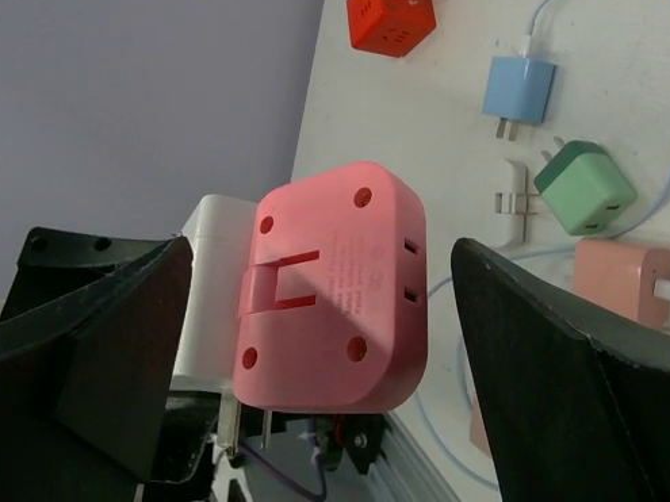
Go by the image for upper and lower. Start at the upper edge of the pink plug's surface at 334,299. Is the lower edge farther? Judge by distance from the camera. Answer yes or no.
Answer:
no
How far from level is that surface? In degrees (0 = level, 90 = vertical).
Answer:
26 degrees
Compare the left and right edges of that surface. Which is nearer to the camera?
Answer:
the right edge
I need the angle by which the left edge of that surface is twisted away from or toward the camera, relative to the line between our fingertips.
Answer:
40 degrees away from the camera
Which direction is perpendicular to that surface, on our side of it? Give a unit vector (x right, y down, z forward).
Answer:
(-0.64, -0.29, -0.71)
